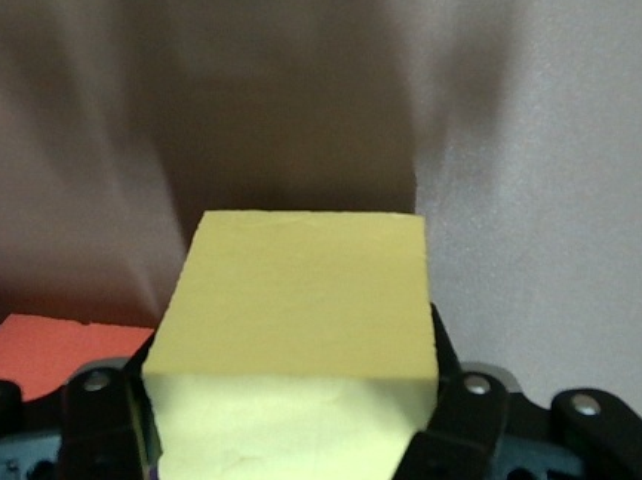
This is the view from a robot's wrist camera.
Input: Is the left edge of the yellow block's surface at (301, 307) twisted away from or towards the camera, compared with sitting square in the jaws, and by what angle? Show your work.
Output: Normal (right, down, forward): (-0.01, -0.76, -0.65)
Line between the fingertips: (1.00, -0.01, -0.04)
Result: 2° towards the camera
